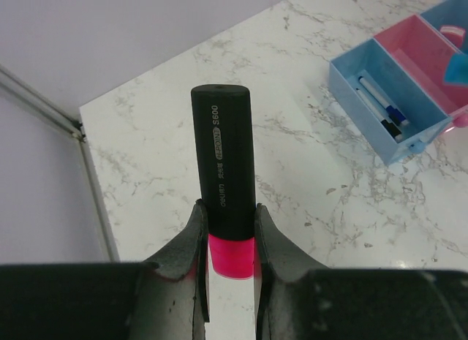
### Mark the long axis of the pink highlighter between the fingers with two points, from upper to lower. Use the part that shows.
(x=221, y=84) and (x=230, y=279)

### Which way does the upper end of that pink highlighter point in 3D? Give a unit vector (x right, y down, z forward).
(-0.03, -0.91, -0.42)

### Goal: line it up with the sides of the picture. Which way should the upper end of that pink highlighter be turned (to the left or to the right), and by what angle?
turn it to the right by 3 deg

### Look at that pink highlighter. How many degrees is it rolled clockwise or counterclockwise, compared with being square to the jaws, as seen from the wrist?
counterclockwise by 1 deg

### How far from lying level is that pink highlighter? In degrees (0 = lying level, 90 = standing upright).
46 deg

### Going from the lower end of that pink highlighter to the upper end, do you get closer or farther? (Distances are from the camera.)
closer

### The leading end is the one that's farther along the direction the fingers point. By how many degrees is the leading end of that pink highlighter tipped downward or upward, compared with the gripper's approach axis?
upward by 66 deg

